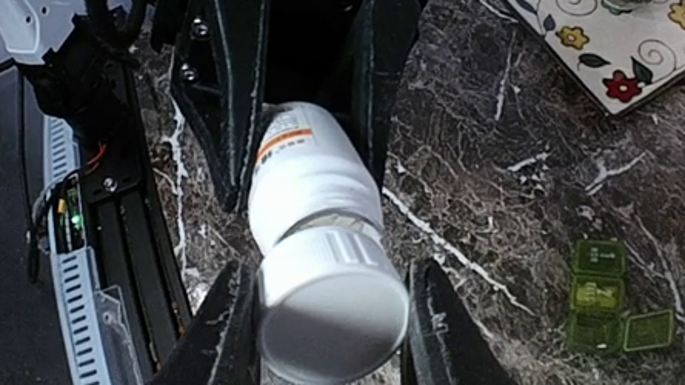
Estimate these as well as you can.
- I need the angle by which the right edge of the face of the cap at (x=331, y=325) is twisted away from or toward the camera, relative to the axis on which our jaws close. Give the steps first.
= Normal (right, down, forward): (0.21, 0.43, -0.88)
Line between the fingertips: (1.00, -0.01, 0.02)
Result: away from the camera by 11 degrees
